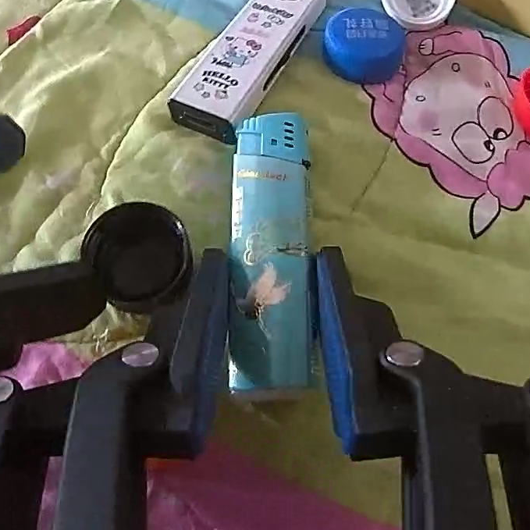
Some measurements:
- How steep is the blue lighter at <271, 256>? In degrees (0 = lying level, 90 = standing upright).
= 2 deg
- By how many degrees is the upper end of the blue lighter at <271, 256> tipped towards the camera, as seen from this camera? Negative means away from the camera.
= -22
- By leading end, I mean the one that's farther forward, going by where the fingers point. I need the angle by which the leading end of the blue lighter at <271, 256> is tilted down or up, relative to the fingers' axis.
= Up by 41 deg
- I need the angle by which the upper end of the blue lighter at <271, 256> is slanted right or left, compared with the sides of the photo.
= Right by 1 deg
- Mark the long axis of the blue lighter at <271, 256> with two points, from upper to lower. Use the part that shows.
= <273, 113> and <269, 398>
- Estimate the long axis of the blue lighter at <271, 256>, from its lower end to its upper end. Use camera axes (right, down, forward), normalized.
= x=0.02, y=-0.95, z=0.32
